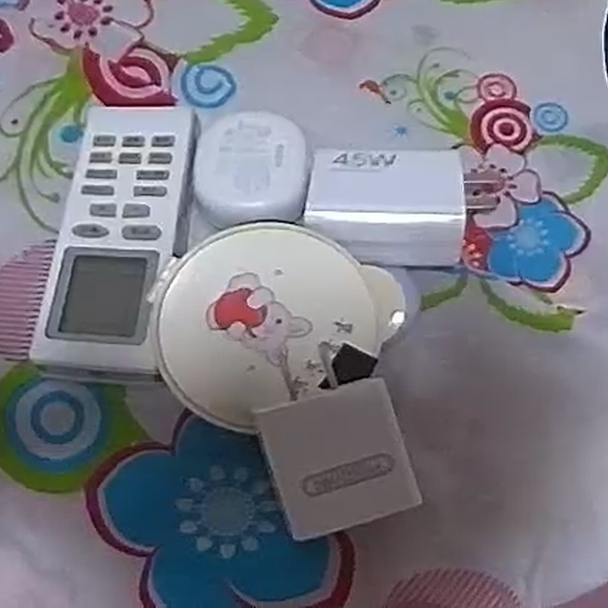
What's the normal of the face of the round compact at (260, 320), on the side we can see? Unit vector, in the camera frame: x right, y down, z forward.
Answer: (0.15, 0.00, -0.99)
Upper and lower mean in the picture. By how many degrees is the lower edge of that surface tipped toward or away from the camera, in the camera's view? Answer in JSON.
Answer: {"direction": "away", "degrees": 1}
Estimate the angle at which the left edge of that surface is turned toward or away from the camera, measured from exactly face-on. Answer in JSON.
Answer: {"direction": "toward", "degrees": 6}
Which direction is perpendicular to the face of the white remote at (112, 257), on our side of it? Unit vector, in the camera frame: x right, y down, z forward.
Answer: (-0.07, -0.46, -0.88)
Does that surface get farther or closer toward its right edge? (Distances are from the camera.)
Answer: Closer
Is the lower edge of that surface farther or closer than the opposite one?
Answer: Closer
